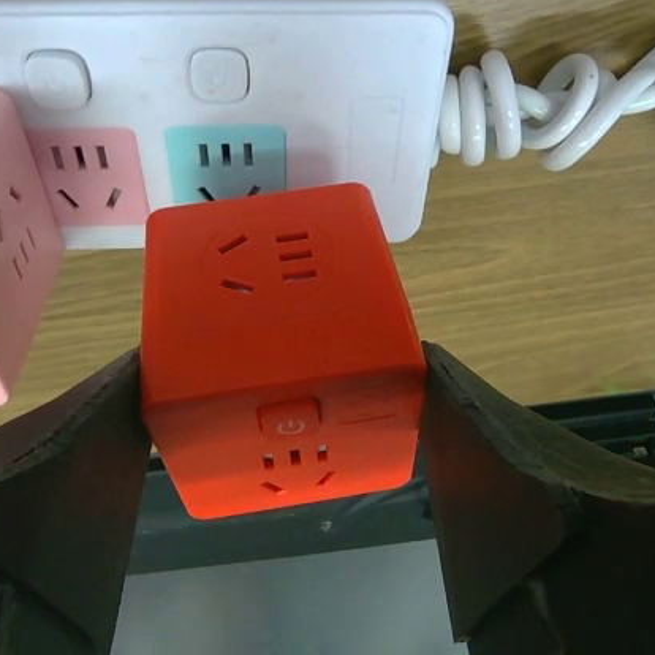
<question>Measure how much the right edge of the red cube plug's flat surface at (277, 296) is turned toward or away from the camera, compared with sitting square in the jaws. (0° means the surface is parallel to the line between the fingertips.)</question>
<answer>toward by 1°</answer>
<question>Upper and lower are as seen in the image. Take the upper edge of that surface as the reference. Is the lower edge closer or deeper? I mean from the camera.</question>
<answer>closer</answer>
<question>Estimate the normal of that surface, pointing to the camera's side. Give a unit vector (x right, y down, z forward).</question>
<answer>[-0.01, -0.59, -0.81]</answer>
